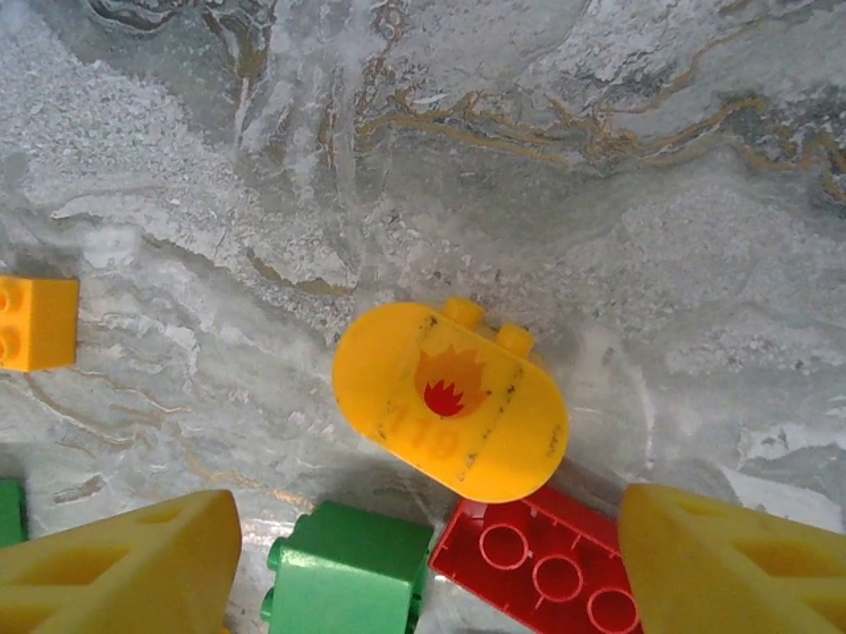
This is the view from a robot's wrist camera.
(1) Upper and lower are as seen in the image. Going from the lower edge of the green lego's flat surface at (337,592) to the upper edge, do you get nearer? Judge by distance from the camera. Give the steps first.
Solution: Normal (right, down, forward): [-0.19, 0.08, -0.98]
Result: yes
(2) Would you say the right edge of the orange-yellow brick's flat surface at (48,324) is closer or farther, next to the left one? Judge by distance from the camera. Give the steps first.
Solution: Normal (right, down, forward): [0.97, 0.12, -0.21]
Result: farther
